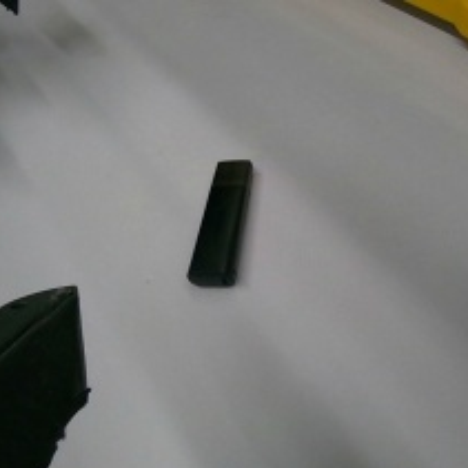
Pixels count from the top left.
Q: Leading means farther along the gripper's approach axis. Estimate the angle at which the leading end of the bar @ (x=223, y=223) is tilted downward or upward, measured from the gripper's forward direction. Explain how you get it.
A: Ends: upper (x=238, y=157); lower (x=209, y=288)
Axis, lower to upper (right, down, forward): x=0.17, y=-0.79, z=0.59
Fingers: x=0.07, y=-0.24, z=0.97
Result: Upward by 39 deg
